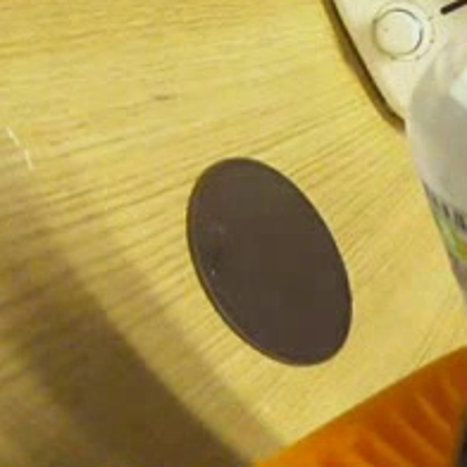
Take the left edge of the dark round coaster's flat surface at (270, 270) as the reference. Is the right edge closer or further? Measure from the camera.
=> further
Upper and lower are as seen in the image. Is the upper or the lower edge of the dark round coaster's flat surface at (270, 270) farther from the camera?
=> upper
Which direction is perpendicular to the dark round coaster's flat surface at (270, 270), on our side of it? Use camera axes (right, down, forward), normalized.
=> (0.65, -0.34, -0.68)
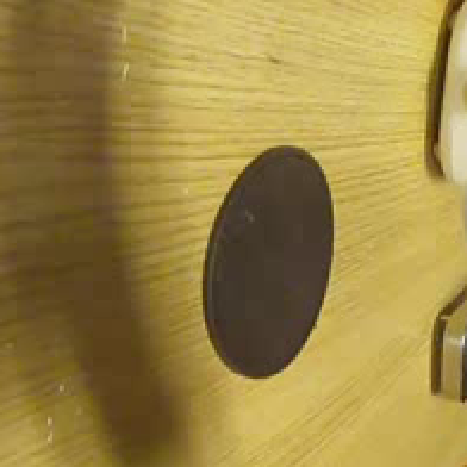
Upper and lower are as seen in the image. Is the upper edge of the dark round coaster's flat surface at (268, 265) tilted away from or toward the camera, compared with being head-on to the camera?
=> toward
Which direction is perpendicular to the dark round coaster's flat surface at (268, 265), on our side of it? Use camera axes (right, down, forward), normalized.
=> (0.82, 0.13, -0.55)
